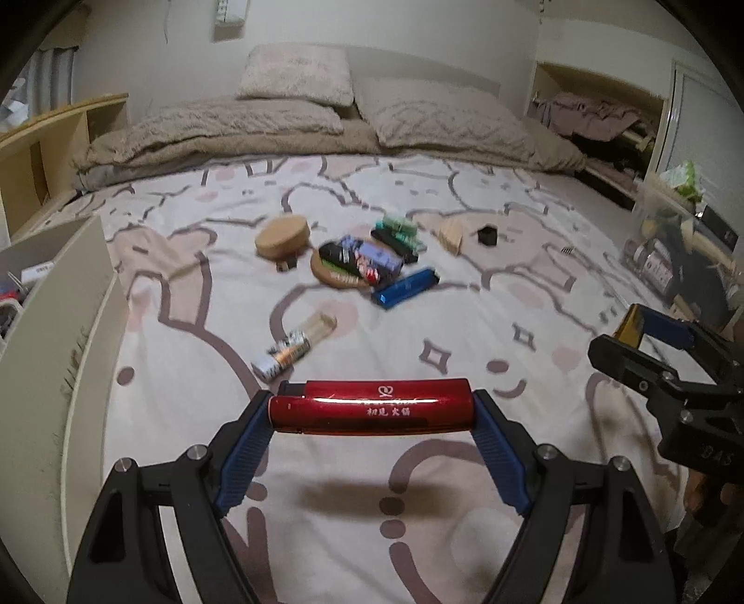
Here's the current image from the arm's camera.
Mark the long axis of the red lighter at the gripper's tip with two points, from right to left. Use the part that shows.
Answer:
(475, 403) and (267, 407)
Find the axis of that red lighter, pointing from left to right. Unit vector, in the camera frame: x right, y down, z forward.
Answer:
(1.00, -0.02, 0.00)
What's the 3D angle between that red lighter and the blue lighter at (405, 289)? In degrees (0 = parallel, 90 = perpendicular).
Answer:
40°.
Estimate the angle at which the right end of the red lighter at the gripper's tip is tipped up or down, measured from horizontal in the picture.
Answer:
Up by 1°.
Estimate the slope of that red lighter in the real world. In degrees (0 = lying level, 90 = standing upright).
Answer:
6°.
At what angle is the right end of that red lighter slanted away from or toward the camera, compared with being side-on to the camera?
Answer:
0°.
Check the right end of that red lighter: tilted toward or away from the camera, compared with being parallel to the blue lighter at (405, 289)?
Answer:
Toward.
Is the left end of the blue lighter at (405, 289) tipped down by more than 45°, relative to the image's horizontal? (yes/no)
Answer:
No.
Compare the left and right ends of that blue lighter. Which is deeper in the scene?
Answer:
Right.
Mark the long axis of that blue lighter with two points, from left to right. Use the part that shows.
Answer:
(373, 304) and (437, 273)
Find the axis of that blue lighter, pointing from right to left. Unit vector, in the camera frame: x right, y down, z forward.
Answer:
(-0.75, 0.37, -0.54)
